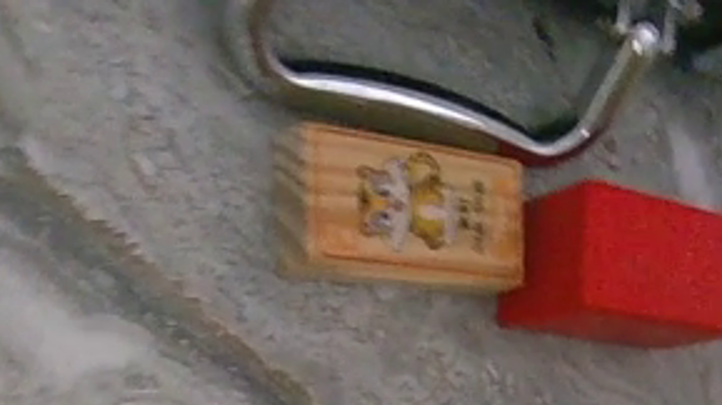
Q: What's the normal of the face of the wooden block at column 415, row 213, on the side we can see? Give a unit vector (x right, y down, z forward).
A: [0.54, -0.23, -0.81]
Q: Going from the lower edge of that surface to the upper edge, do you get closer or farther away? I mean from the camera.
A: Farther away.
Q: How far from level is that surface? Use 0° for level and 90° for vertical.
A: 1°.
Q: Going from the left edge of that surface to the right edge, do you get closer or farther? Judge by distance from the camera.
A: Farther.
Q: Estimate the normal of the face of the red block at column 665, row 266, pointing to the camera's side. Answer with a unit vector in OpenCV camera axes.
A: [0.55, -0.20, -0.81]
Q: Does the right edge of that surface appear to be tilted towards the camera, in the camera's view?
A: No.
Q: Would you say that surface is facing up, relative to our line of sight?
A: Yes.
